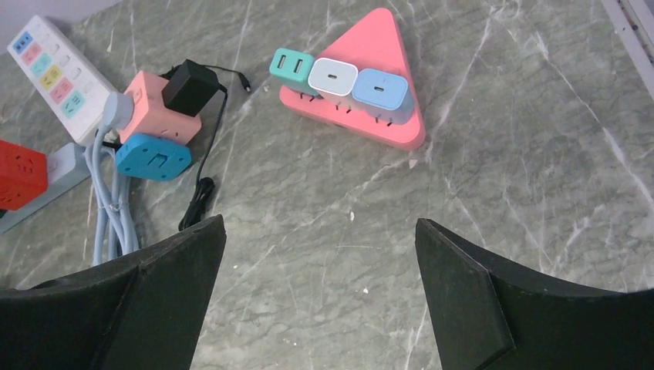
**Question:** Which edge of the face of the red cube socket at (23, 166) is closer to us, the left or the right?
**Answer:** Left.

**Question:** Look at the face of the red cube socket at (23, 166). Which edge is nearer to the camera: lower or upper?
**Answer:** Lower.

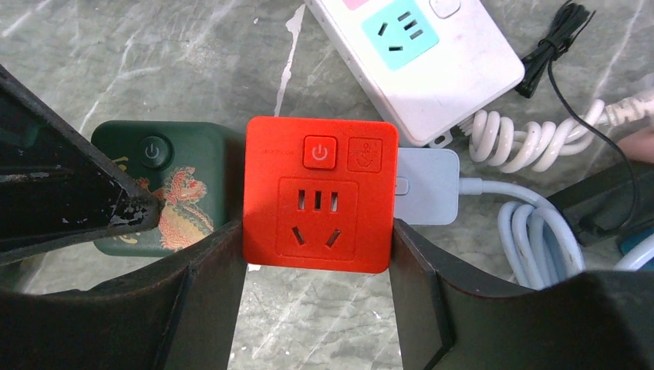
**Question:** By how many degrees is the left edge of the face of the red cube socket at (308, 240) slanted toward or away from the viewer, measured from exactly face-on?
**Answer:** 7 degrees away.

